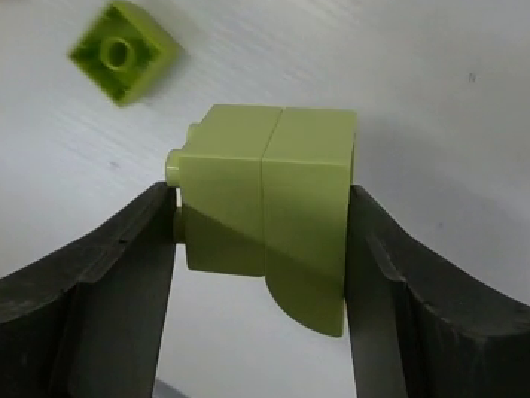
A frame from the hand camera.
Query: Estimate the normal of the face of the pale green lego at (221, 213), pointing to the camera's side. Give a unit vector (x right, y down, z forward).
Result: [-0.14, 0.50, -0.85]
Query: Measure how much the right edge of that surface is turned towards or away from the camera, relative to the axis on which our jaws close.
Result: Towards by 6°
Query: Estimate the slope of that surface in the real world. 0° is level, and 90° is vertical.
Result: 14°
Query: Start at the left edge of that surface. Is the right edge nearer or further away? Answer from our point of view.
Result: Nearer
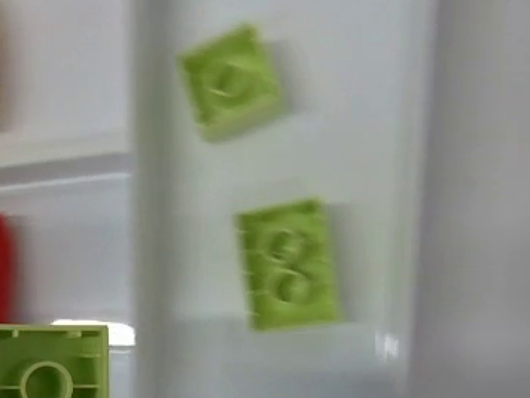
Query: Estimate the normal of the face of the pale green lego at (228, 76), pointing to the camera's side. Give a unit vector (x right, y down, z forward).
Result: [-0.10, -0.14, -0.99]
